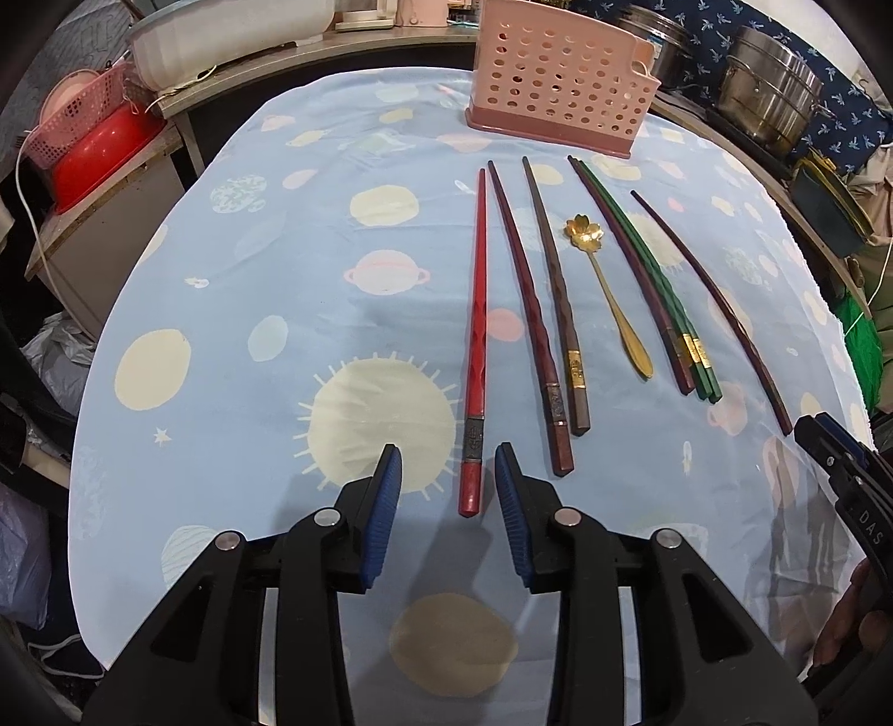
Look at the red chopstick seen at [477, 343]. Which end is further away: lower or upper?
The upper end.
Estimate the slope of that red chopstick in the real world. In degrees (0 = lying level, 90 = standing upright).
1°.
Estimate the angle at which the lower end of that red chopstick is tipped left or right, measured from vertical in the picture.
Left by 2°.
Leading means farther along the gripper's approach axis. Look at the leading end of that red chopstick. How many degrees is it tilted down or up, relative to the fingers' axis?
Up by 44°.
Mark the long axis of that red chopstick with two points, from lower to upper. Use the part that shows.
[467, 517] and [482, 169]
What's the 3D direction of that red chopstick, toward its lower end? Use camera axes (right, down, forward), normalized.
[-0.08, 0.86, -0.50]
